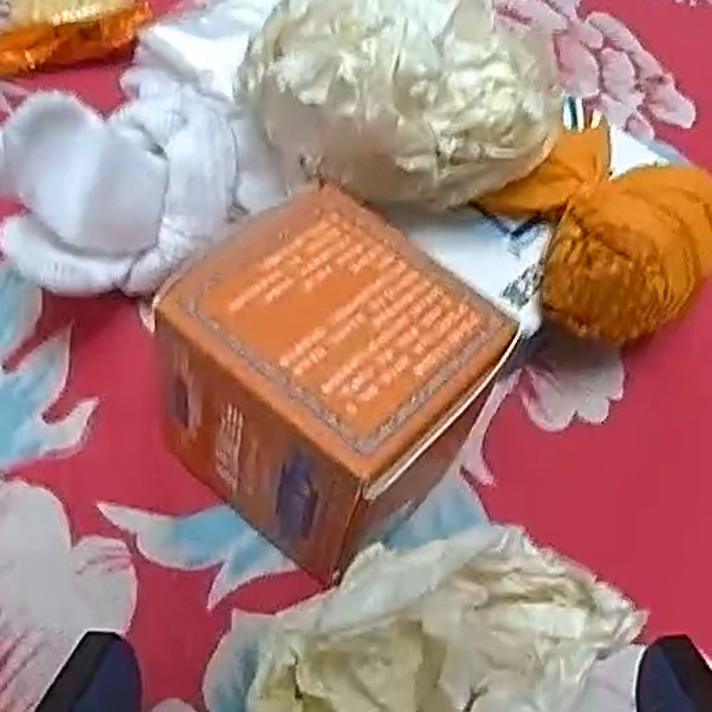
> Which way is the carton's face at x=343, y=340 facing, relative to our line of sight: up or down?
up
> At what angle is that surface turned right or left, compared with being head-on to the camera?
10° right
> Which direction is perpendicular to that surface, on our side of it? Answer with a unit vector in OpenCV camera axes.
(0.15, -0.59, -0.79)
